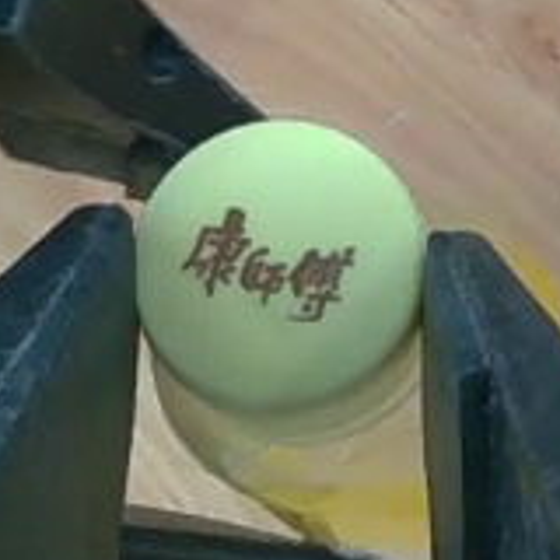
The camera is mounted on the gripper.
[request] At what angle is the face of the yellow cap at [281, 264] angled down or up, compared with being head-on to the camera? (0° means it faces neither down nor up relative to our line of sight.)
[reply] 13° up
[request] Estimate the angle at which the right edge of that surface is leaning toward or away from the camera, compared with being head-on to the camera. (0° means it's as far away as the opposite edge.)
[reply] 3° toward
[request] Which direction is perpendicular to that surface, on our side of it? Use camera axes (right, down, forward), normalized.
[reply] [-0.05, -0.22, -0.97]
